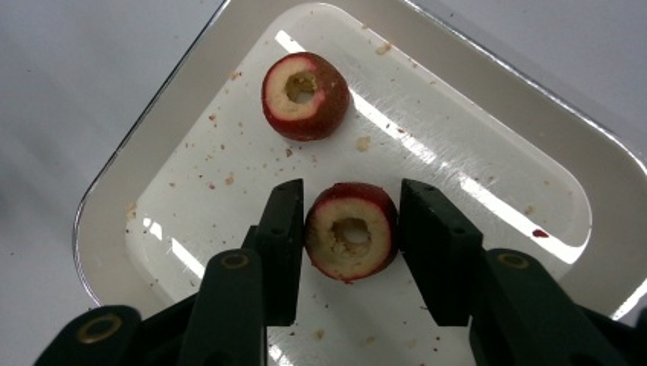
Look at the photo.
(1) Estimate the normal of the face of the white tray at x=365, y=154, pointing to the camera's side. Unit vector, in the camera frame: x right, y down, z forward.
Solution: (-0.24, -0.06, -0.97)
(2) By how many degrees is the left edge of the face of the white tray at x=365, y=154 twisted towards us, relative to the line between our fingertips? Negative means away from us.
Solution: -15
